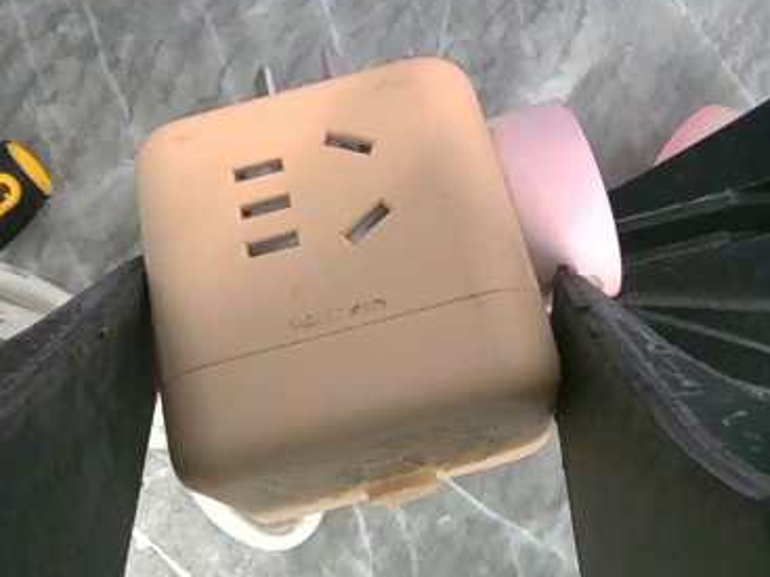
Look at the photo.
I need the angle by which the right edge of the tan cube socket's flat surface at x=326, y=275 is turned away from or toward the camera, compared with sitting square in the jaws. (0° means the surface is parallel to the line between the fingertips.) toward by 4 degrees
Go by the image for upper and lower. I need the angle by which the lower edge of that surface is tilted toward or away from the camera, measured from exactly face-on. toward by 16 degrees
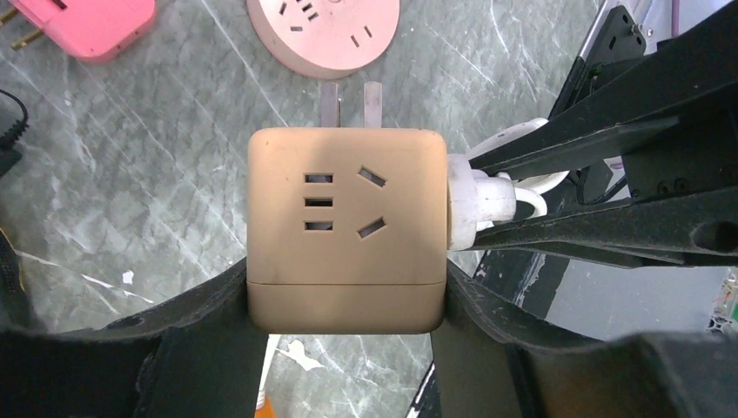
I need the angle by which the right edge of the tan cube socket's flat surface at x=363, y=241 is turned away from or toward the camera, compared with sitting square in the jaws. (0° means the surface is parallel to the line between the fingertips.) away by 3 degrees
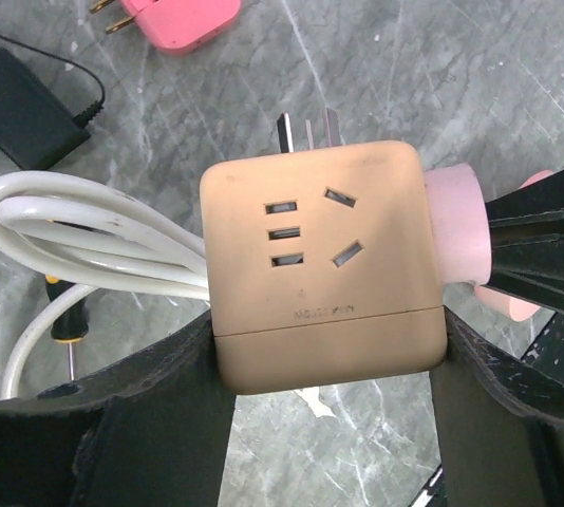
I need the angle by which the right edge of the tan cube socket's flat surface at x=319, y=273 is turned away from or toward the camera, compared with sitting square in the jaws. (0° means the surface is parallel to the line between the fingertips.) away by 1 degree
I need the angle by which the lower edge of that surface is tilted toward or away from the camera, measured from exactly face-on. toward by 3 degrees
